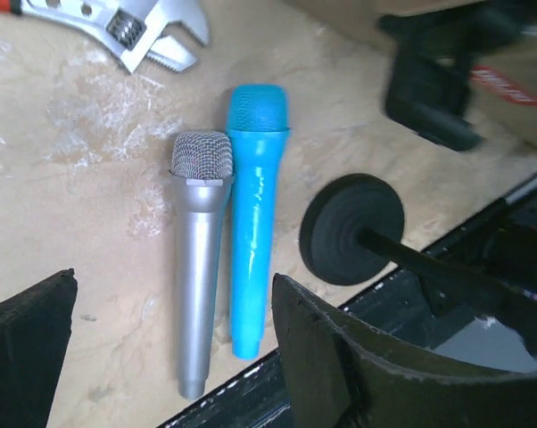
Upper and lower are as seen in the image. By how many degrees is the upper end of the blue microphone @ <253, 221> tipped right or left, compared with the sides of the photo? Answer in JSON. {"direction": "right", "degrees": 3}
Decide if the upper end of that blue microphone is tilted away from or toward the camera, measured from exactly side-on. toward
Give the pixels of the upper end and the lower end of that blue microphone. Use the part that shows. <260, 84> and <246, 360>
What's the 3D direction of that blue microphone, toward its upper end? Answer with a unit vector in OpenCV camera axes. (0.06, -0.93, -0.36)
